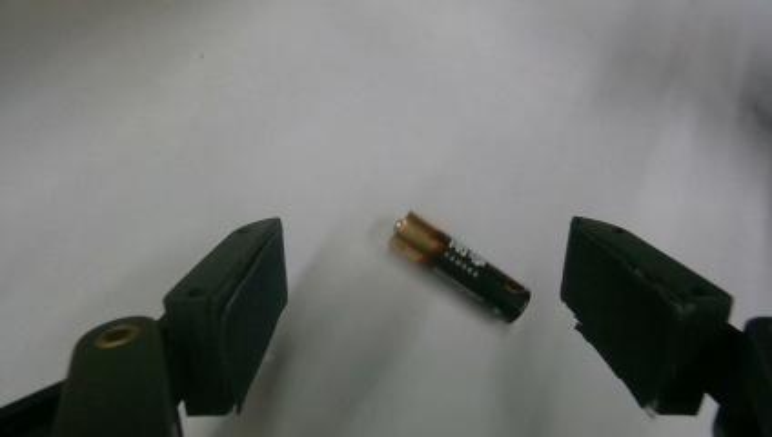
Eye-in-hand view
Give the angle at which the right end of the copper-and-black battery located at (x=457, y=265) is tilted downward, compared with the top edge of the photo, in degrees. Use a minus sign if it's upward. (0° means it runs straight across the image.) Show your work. Ends: right (x=524, y=309); left (x=396, y=224)
Result: 33
